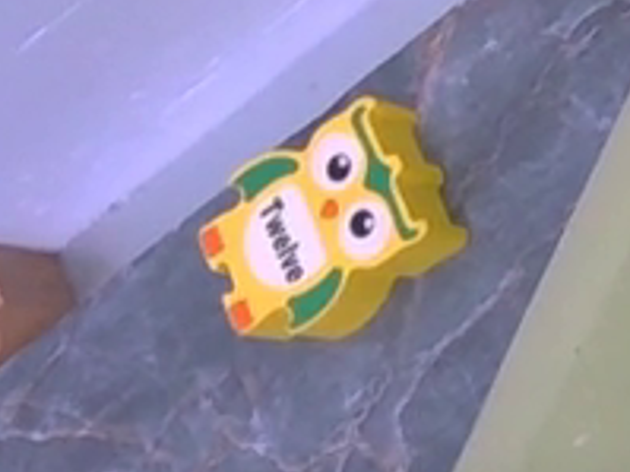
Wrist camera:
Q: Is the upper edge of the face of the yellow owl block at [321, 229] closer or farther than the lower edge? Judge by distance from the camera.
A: farther
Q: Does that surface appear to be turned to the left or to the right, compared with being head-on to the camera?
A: left
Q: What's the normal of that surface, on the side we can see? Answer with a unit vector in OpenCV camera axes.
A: (-0.67, -0.14, -0.73)
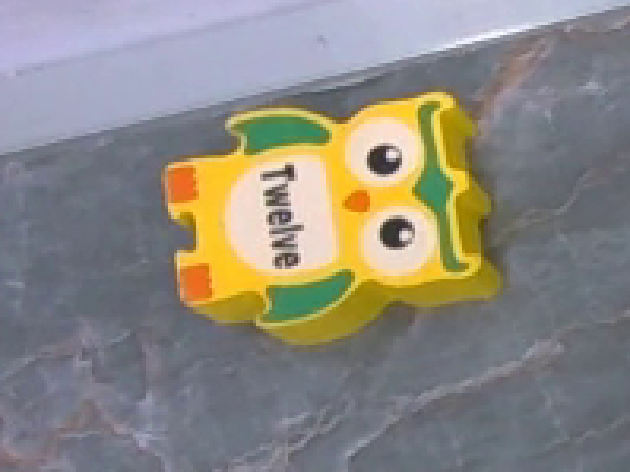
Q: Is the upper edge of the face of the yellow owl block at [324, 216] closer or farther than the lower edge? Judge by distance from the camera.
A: farther
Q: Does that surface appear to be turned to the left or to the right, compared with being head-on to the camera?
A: left
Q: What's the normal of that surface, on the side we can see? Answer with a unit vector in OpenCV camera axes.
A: (-0.36, -0.29, -0.89)
